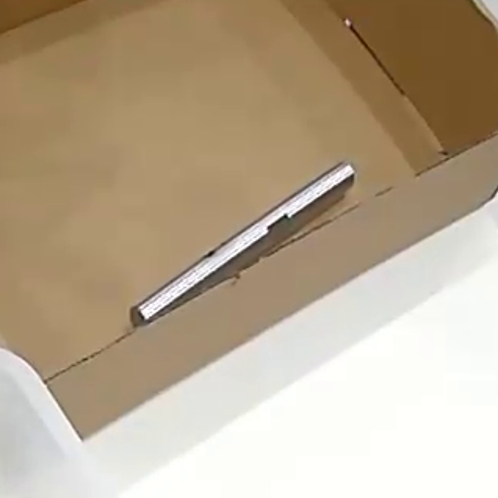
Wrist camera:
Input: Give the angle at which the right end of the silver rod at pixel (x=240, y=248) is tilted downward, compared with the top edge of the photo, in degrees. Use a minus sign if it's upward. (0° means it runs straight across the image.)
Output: -34
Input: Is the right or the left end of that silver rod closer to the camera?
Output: left
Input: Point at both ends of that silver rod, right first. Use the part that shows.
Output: (x=356, y=170) and (x=134, y=322)
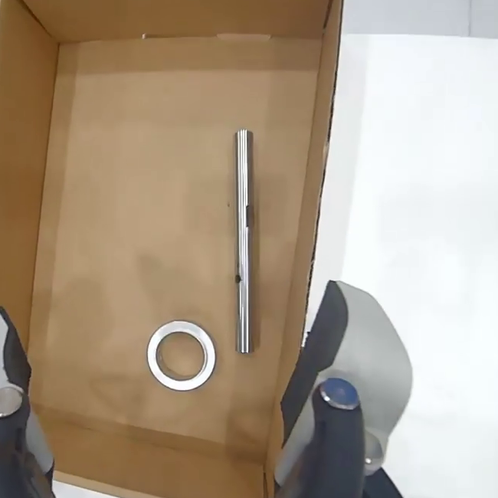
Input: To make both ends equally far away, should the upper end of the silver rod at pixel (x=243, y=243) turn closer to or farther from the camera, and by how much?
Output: turn it 7 deg closer to the camera
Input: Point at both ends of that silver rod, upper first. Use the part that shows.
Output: (x=244, y=129) and (x=242, y=353)
